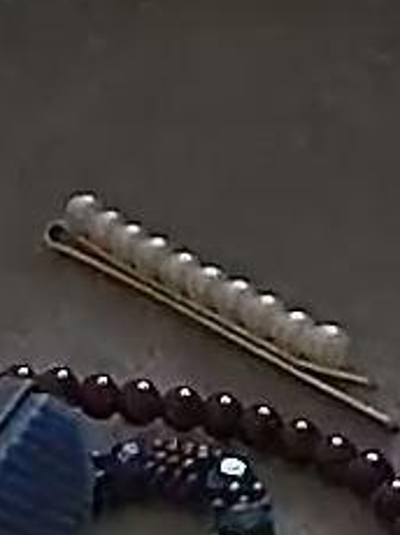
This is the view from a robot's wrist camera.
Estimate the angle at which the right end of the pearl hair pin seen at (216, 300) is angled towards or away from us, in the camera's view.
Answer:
40° towards
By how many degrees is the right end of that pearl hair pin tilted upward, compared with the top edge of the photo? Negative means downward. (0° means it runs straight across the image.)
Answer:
-28
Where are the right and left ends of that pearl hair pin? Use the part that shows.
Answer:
(380, 386) and (55, 211)
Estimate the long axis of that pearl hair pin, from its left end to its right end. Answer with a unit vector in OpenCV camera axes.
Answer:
x=0.68, y=0.35, z=-0.65
